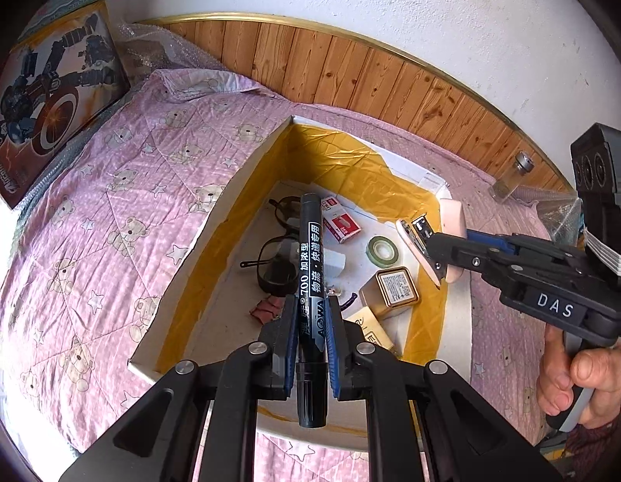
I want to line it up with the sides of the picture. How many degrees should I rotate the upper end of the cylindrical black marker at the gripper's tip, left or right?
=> 0 degrees
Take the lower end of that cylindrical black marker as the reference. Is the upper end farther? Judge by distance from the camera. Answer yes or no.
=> yes
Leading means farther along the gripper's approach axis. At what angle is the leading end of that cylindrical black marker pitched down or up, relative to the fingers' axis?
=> 43 degrees up
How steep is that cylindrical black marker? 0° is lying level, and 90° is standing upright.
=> 3 degrees
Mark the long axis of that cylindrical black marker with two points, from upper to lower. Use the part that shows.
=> (310, 193) and (311, 427)
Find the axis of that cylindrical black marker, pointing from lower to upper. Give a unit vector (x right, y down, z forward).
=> (-0.01, -0.85, 0.52)
